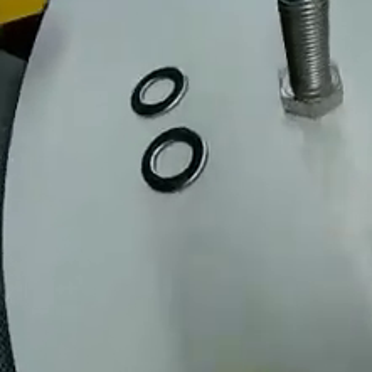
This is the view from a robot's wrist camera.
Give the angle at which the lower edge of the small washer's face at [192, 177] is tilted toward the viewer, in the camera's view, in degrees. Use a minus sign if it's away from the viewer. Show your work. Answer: Normal (right, down, forward): (-0.39, -0.43, -0.81)
Result: 29
